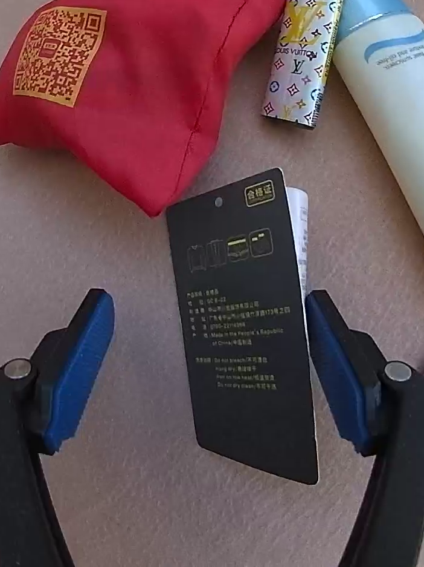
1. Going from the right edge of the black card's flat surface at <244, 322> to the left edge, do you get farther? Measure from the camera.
yes
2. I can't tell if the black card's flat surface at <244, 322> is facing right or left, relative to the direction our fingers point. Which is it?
left
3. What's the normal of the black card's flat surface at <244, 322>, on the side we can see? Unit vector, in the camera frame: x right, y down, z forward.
[-0.60, 0.02, -0.80]
